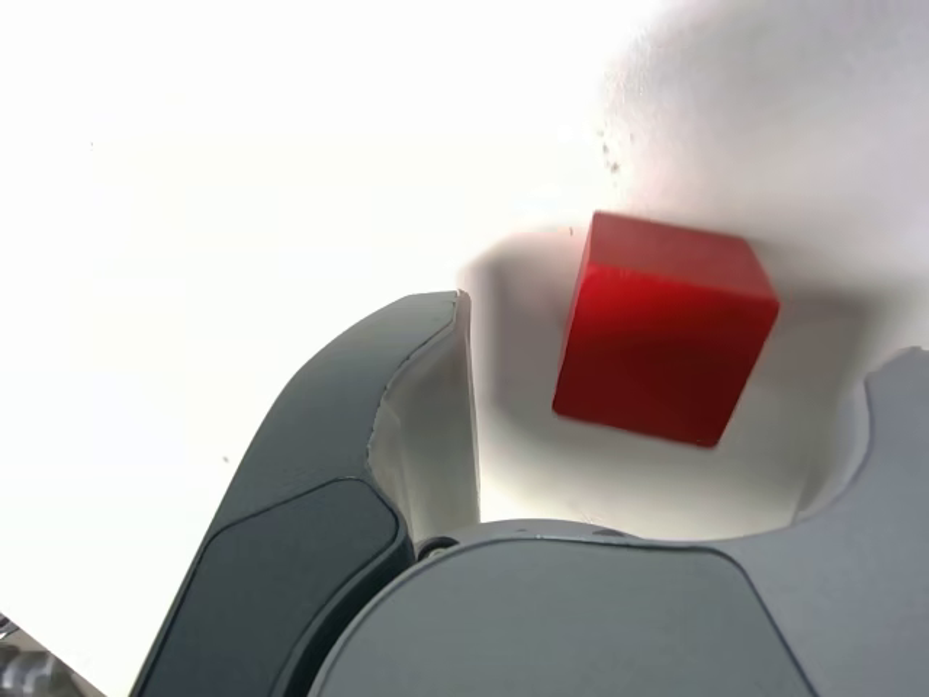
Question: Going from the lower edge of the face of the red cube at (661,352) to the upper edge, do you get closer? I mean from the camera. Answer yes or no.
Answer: yes

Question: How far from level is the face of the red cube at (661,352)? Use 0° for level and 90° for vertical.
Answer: 2 degrees

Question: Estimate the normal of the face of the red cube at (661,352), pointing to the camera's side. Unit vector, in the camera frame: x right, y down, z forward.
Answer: [-0.22, 0.47, -0.85]

